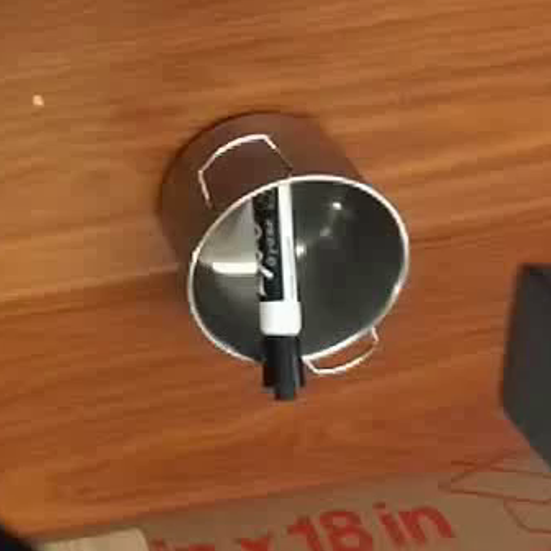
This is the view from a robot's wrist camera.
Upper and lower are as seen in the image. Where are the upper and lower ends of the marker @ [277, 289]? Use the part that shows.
[270, 182] and [284, 399]

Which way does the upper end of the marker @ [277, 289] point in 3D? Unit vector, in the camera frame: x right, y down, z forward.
(-0.05, -1.00, -0.06)

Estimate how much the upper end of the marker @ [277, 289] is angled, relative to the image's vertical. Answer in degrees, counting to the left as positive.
4

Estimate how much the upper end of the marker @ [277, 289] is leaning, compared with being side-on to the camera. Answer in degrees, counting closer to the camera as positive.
4

